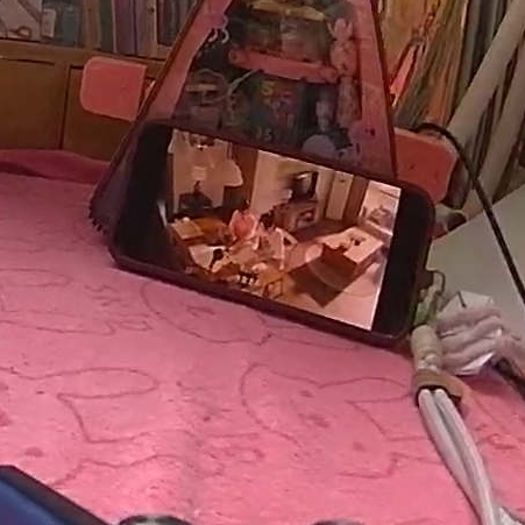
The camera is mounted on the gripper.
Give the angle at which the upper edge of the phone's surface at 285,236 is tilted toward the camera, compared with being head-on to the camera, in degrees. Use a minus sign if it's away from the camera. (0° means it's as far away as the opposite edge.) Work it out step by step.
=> Normal (right, down, forward): [0.00, -0.20, -0.98]
Result: -13
